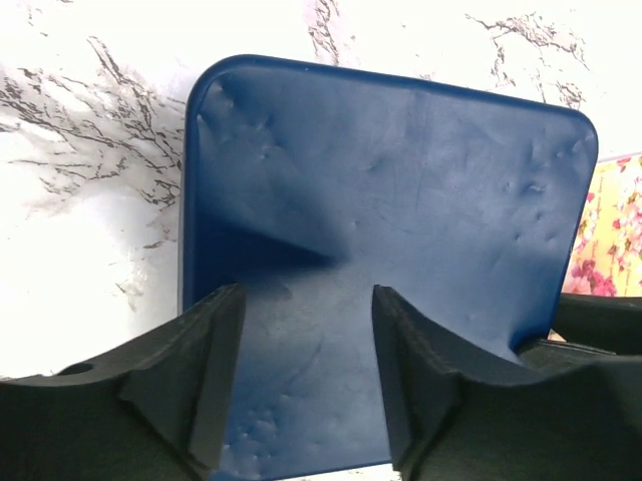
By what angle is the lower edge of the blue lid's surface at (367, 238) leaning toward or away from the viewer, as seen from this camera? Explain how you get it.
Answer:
Normal (right, down, forward): x=0.31, y=0.26, z=-0.91
Result: Away from the viewer by 17°.
